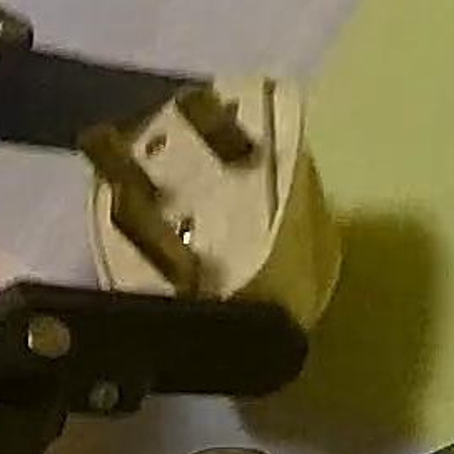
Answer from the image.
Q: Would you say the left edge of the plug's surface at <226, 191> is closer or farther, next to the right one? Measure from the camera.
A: Farther
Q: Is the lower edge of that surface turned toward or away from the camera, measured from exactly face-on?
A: Toward
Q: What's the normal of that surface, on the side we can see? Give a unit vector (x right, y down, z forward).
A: (-0.40, -0.48, -0.78)
